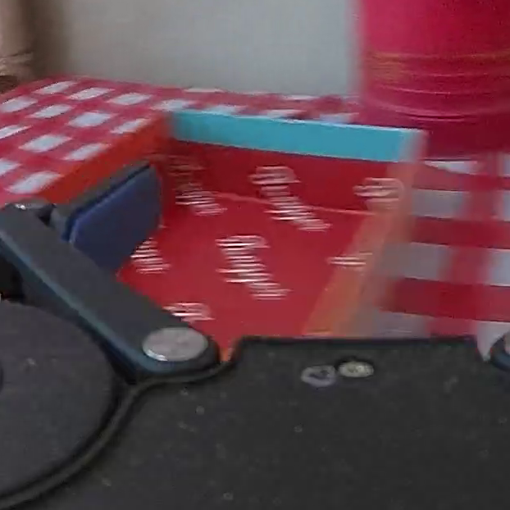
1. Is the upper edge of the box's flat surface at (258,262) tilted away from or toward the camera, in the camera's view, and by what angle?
55 degrees away from the camera
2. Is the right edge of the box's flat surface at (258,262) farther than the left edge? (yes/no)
No
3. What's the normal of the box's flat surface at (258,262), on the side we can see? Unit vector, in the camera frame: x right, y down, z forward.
(-0.10, -0.82, -0.56)
